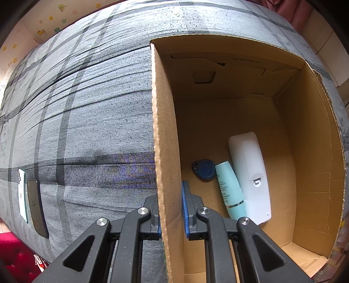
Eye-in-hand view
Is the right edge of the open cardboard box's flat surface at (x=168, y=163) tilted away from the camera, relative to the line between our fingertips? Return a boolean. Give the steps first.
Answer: Normal (right, down, forward): [0.95, -0.16, -0.28]
Line between the fingertips: [1.00, 0.01, 0.03]
Result: True
